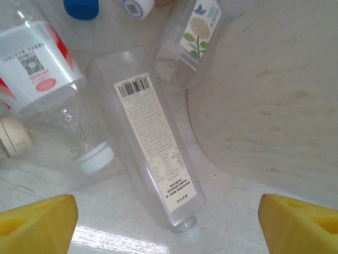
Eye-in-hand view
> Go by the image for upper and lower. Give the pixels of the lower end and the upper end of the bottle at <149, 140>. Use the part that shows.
<185, 231> and <115, 51>
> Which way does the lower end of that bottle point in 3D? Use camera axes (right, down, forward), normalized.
x=0.34, y=0.93, z=0.16
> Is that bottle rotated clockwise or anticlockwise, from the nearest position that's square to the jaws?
Anticlockwise.
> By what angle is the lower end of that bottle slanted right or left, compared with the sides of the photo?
Right by 21°.
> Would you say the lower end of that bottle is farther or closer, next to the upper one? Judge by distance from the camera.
Farther.
